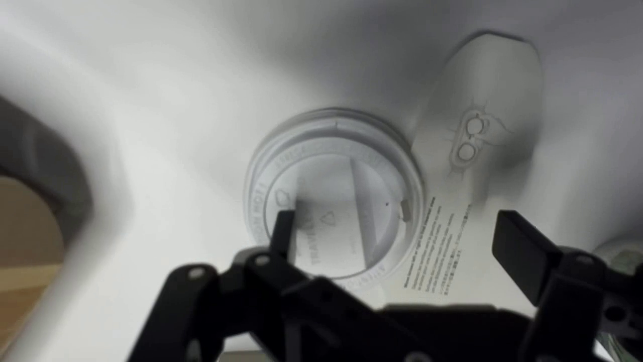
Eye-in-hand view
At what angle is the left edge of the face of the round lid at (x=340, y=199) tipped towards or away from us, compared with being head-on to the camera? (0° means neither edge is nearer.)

2 degrees away.

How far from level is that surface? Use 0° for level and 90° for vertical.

4 degrees.

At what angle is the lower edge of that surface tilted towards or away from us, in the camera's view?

18 degrees away.

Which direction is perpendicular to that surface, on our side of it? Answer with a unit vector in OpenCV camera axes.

x=-0.08, y=0.26, z=-0.96

